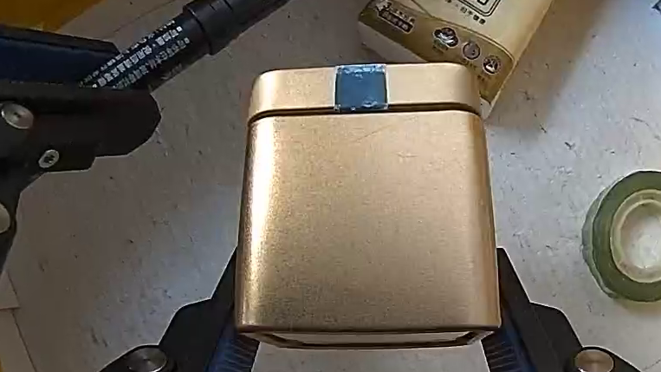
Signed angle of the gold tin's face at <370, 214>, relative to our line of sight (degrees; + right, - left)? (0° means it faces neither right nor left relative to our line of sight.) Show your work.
Normal (right, down, forward): [-0.16, -0.32, -0.93]
Result: -6

